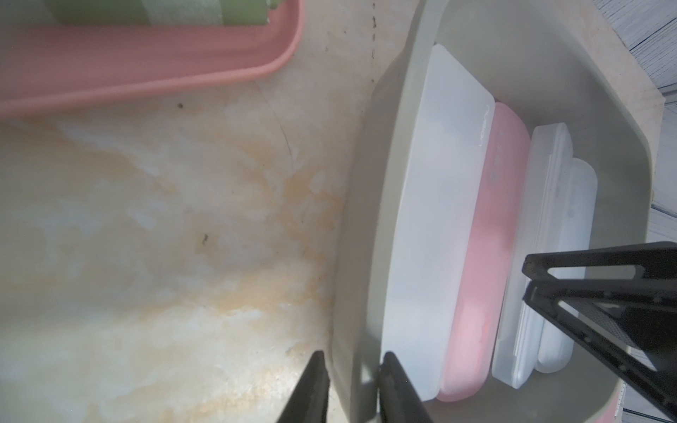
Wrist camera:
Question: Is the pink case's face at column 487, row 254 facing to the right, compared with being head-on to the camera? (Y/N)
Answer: Y

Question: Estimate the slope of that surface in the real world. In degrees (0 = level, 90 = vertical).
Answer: 3°

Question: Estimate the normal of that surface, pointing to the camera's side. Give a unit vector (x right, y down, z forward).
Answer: [0.50, 0.07, -0.86]

